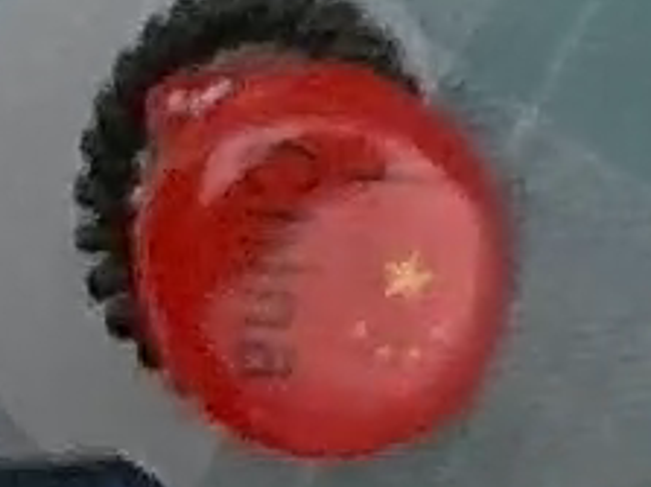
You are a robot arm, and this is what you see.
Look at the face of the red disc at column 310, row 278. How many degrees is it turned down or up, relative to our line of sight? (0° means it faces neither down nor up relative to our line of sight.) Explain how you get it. Normal (right, down, forward): (0.11, 0.21, -0.97)
Result: down by 14°
